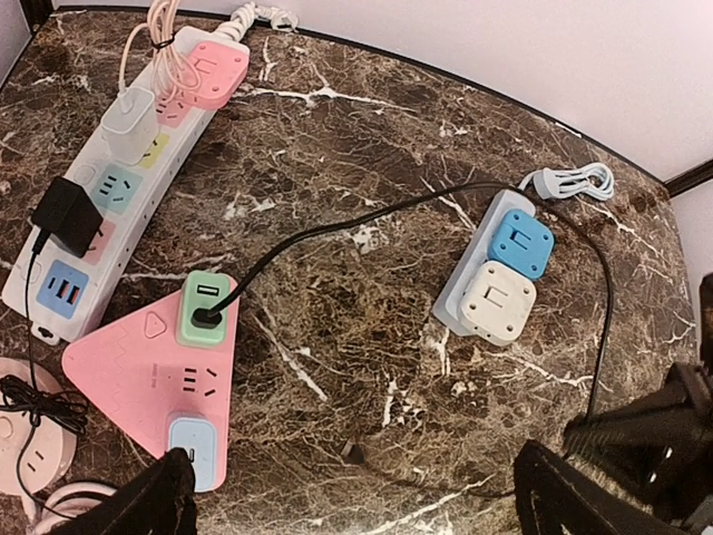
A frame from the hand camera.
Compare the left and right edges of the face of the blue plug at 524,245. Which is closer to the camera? Left
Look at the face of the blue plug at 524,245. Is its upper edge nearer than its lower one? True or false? False
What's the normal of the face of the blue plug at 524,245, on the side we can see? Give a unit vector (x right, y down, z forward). (0.11, -0.40, -0.91)
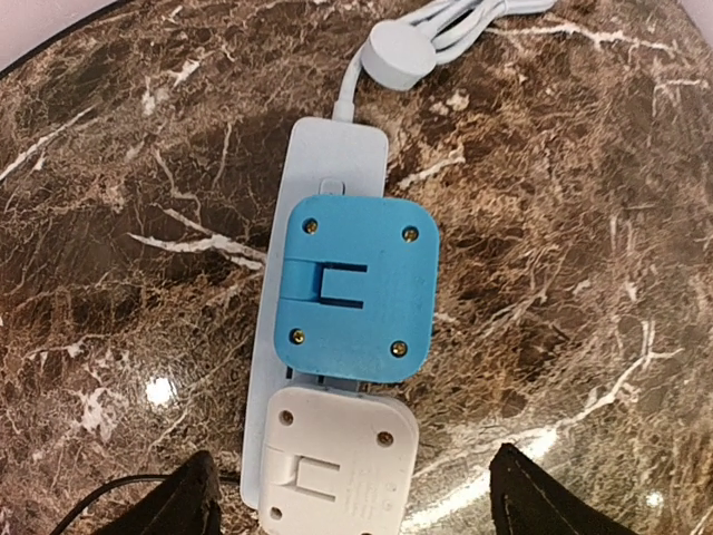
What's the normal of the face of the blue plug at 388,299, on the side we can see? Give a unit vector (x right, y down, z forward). (-0.12, -0.14, -0.98)
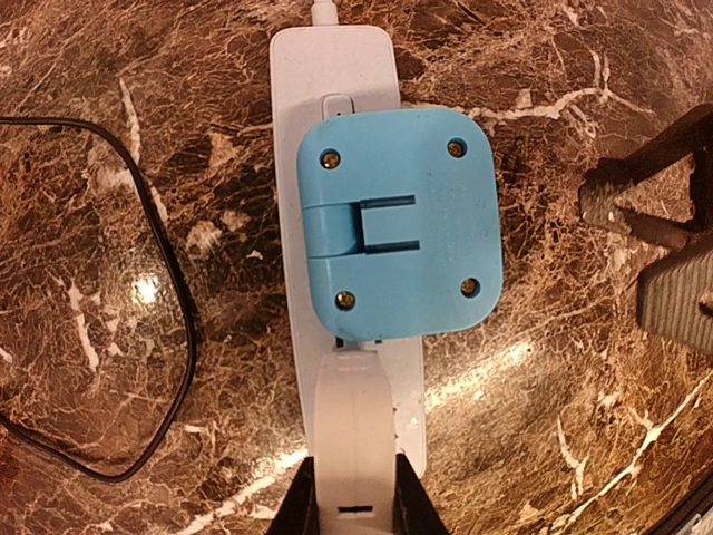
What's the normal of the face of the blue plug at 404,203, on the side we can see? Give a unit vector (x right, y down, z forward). (-0.02, 0.11, -0.99)
